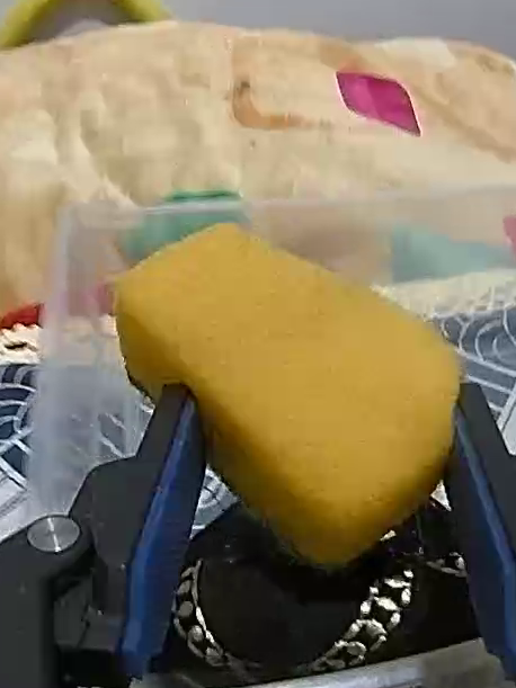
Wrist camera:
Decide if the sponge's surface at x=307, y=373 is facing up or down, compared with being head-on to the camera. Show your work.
Normal (right, down, forward): (0.03, -0.56, -0.83)
Result: Up
